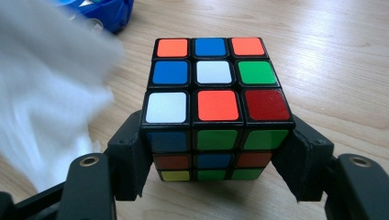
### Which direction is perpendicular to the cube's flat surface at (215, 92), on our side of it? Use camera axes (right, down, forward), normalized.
x=0.00, y=-0.56, z=-0.83

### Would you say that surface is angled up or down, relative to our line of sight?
up

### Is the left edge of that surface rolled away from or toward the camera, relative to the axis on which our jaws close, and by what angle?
1° away from the camera

